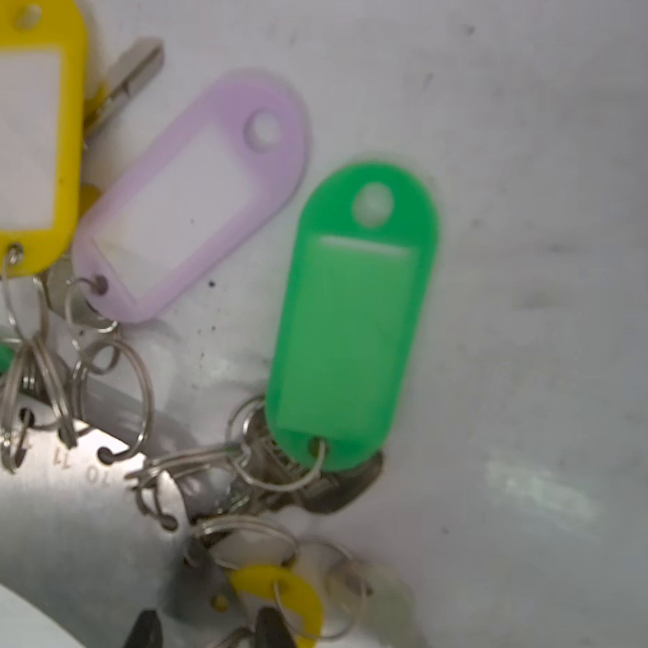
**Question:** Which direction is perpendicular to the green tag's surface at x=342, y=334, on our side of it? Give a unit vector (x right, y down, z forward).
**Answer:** x=-0.05, y=0.09, z=-0.99

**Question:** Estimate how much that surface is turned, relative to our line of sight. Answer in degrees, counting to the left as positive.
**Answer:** 1

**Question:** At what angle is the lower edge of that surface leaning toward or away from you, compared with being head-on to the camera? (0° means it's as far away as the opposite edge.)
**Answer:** away by 7 degrees

